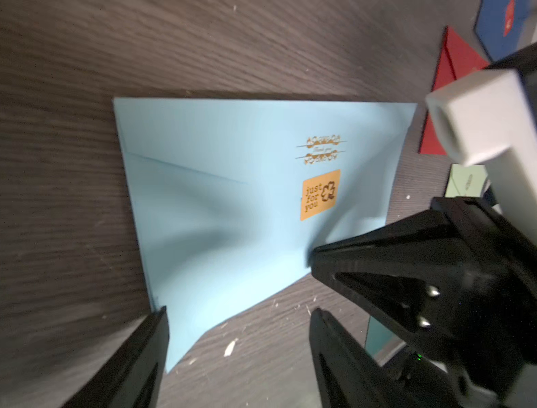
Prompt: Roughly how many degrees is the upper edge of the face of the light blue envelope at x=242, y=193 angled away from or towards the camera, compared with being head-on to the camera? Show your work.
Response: Normal (right, down, forward): (0.66, 0.24, -0.72)
Result: Towards by 15°

